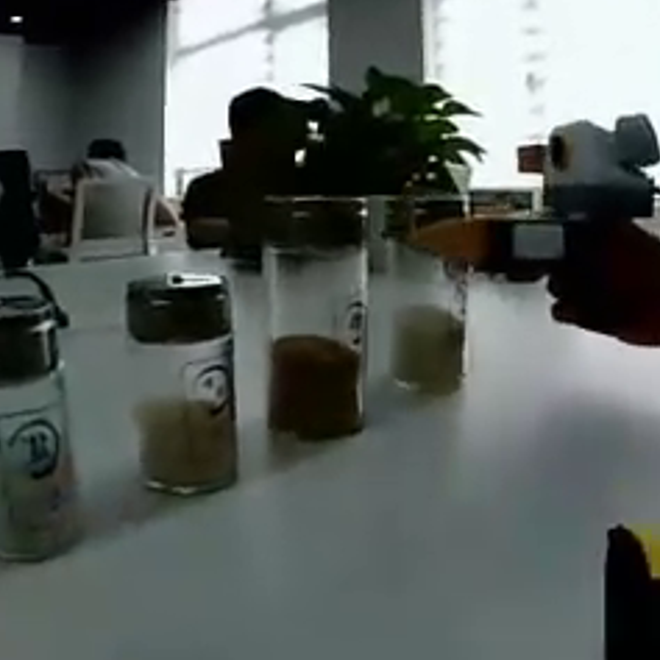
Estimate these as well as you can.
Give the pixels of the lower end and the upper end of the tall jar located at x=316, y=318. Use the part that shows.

x=313, y=439 and x=319, y=197

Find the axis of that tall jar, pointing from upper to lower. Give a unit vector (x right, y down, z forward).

[-0.03, 0.98, 0.20]

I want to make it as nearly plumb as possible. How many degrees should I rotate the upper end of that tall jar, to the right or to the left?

turn it 1° to the left

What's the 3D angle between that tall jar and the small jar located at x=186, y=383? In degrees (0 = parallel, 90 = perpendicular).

4°

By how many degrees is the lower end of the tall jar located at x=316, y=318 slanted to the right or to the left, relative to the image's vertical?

1° to the left

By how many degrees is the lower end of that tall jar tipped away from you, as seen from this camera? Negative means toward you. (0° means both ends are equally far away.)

11

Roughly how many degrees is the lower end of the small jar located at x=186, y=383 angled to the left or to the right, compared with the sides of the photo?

6° to the right

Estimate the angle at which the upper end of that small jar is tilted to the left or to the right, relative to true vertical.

2° to the left

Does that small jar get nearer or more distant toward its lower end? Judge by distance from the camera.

more distant

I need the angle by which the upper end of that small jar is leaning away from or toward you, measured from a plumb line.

2° away from me

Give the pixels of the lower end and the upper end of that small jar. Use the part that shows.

x=198, y=492 and x=177, y=273

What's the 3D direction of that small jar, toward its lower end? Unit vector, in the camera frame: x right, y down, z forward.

[0.04, 0.98, 0.20]

